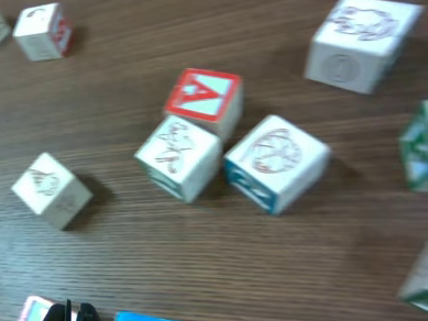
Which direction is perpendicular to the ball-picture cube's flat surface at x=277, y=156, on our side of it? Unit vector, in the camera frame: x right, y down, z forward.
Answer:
[-0.07, -0.45, -0.89]
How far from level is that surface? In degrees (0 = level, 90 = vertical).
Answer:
1°.
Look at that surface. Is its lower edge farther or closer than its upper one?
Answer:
Closer.
